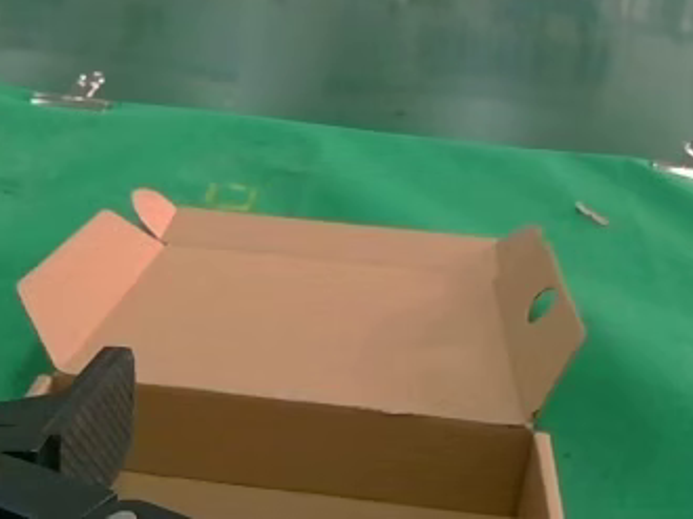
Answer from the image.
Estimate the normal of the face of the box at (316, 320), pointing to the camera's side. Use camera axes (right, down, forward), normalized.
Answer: (0.08, -0.91, -0.40)
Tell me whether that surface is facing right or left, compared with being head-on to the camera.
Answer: right
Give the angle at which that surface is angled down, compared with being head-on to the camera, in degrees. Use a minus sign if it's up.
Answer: -62
